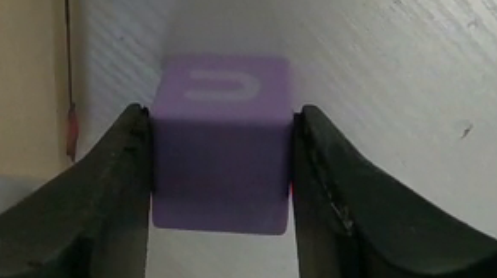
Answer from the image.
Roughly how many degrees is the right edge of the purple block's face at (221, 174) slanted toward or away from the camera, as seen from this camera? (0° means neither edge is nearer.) toward by 6 degrees
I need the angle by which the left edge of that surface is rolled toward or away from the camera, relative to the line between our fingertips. away by 4 degrees
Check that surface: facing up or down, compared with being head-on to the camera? down
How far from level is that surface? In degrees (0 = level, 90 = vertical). 1 degree
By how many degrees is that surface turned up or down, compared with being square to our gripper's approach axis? up by 28 degrees
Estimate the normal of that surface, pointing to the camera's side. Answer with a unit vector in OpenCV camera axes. x=-0.05, y=0.51, z=-0.86
